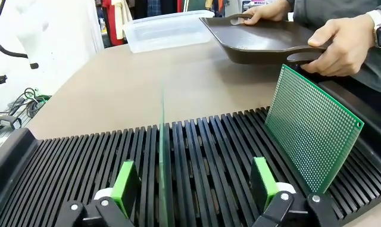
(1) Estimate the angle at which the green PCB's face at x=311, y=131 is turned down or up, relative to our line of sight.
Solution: 1° up
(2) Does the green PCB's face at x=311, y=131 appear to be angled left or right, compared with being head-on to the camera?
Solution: Left
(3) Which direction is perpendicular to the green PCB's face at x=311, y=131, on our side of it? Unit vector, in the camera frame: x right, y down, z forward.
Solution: (-0.98, -0.06, -0.17)
